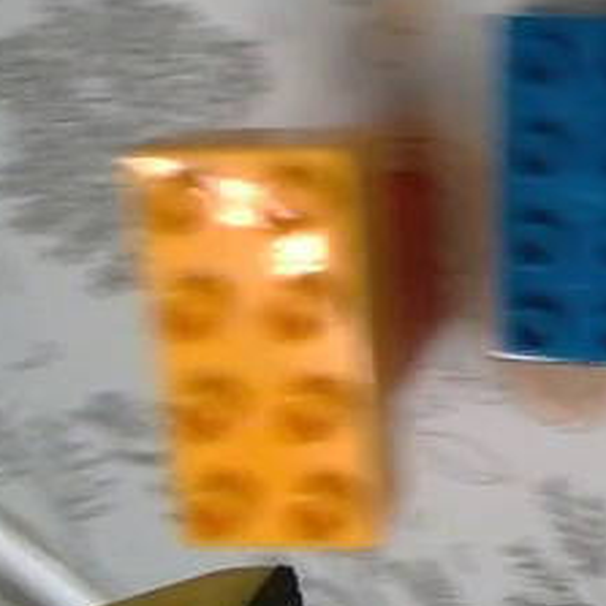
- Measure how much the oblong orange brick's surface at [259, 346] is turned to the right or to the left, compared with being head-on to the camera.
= Left by 20°.
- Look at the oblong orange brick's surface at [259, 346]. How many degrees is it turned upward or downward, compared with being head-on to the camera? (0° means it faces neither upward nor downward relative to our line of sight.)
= Down by 22°.
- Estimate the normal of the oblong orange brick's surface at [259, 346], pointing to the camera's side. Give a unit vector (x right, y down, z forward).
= [-0.30, 0.32, -0.90]
